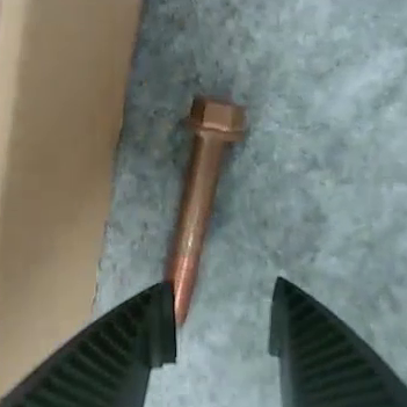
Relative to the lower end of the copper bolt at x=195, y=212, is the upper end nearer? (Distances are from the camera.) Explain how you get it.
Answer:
Ends: upper x=218, y=101; lower x=171, y=322
Axis, lower to upper (right, down, forward): x=0.20, y=-0.93, z=-0.32
Result: Yep
